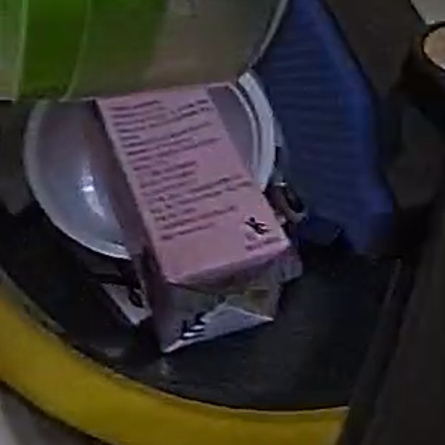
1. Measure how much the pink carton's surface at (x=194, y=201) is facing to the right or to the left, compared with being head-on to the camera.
Right by 4°.
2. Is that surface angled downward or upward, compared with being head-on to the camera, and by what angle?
Up by 26°.
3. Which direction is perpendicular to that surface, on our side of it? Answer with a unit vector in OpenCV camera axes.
x=0.08, y=-0.42, z=-0.91
